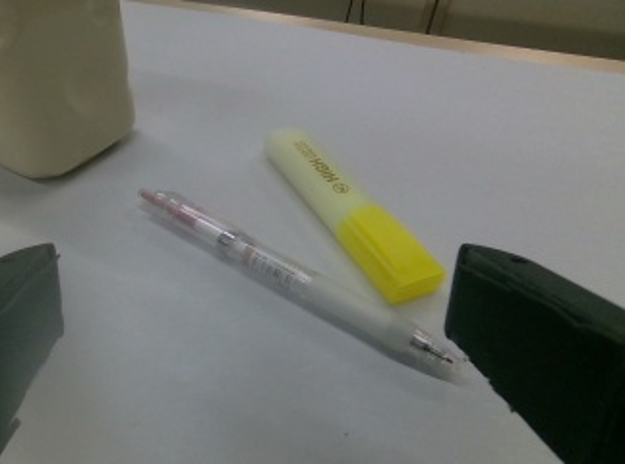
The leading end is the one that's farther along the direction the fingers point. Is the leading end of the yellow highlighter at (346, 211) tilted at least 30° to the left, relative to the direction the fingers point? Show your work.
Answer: Ends: upper (273, 133); lower (426, 295)
Axis, lower to upper (right, down, forward): x=-0.49, y=-0.63, z=0.61
Fingers: x=-0.22, y=-0.31, z=0.93
Result: No.
